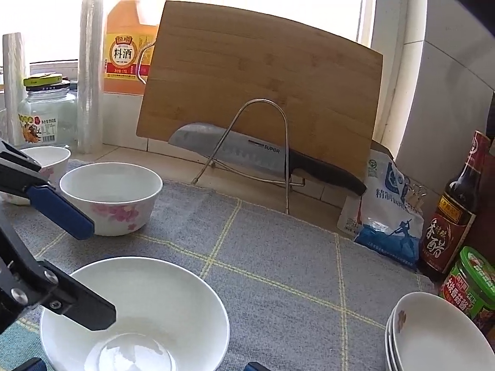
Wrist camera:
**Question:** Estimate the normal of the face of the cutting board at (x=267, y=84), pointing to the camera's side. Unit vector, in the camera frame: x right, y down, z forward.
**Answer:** [0.00, 0.04, -1.00]

